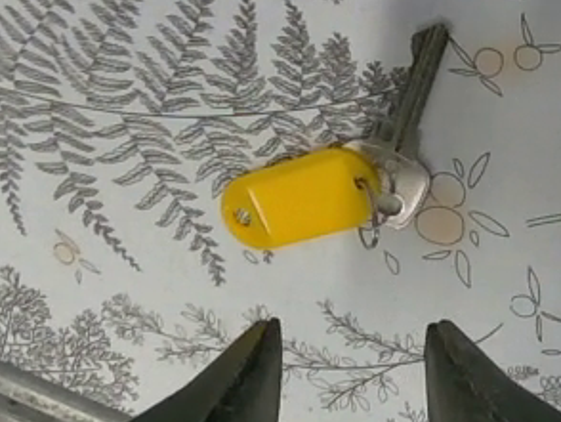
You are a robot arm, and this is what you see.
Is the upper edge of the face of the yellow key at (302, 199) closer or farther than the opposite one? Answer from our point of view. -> Closer.
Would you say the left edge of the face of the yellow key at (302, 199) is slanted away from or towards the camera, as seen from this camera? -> Away.
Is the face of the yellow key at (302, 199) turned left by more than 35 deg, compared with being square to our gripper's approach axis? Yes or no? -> No.
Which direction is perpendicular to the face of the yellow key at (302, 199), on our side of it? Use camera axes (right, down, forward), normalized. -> x=-0.42, y=0.34, z=-0.84
